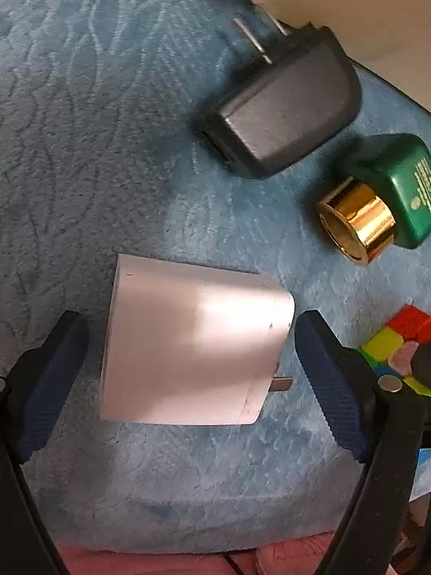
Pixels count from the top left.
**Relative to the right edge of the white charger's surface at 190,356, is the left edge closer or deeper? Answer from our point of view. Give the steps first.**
Normal (right, down, forward): [0.27, 0.31, -0.91]
Result: closer

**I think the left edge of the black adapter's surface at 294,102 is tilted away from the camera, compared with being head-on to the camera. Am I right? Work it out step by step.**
Normal (right, down, forward): [0.25, 0.38, -0.89]
Result: no

